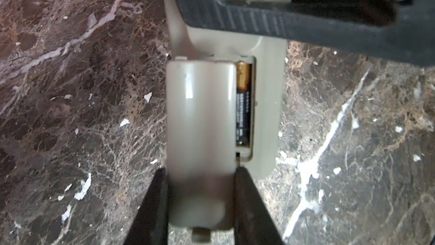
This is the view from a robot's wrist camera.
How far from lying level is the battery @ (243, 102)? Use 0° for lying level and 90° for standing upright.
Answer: 33°.
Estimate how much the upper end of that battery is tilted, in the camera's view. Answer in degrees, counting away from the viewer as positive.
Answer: -38
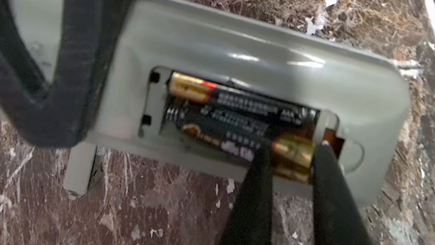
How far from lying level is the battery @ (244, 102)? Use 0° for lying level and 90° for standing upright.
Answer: 23°.
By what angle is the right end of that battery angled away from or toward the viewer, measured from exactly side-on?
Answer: 0°.
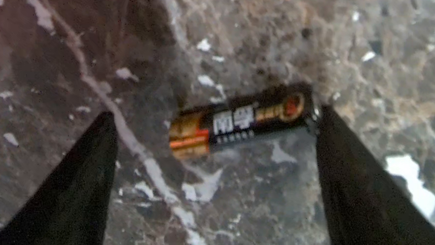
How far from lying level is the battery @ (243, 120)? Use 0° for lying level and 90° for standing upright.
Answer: 3°.
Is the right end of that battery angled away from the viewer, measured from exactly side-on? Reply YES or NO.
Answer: NO
